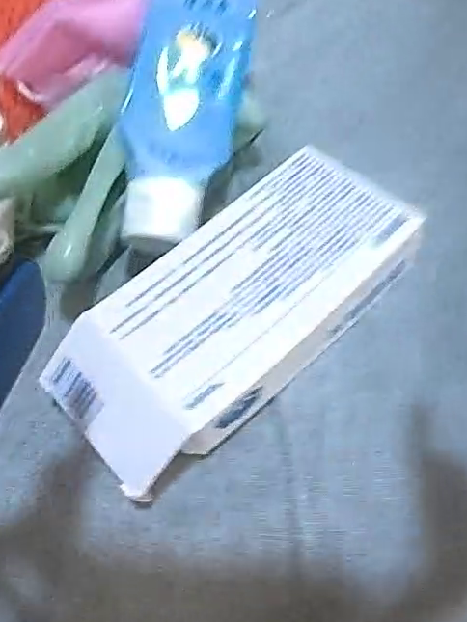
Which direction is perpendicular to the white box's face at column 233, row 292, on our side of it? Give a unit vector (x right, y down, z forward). x=-0.13, y=-0.50, z=-0.85
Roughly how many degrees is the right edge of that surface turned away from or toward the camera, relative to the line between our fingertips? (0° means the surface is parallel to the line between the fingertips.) toward the camera by 4°
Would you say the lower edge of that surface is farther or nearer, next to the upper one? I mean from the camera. nearer
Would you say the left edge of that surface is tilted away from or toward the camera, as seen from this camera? away from the camera
